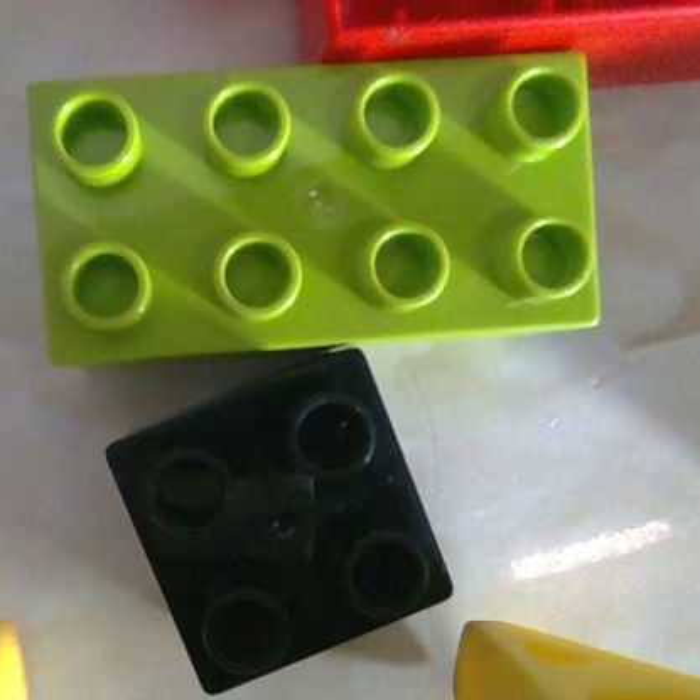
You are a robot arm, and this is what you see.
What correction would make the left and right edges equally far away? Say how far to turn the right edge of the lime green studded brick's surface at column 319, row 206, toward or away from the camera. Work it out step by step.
Normal (right, down, forward): [0.20, -0.03, -0.98]
Result: Turn it 9° toward the camera.
